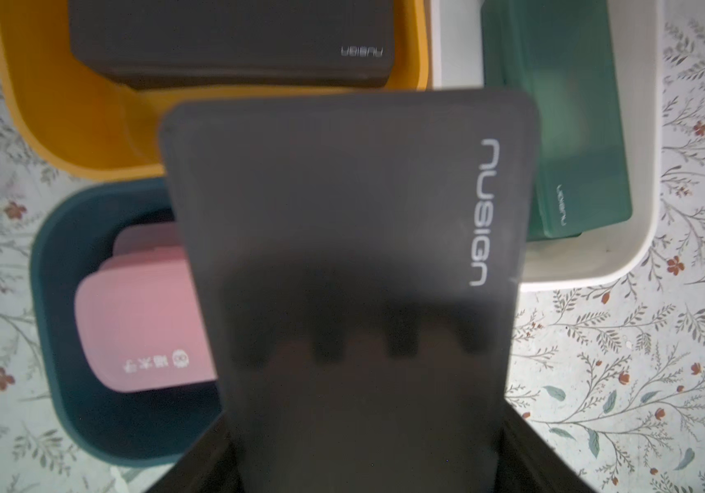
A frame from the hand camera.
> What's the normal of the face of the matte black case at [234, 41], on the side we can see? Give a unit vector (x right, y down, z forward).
x=0.00, y=0.06, z=-1.00
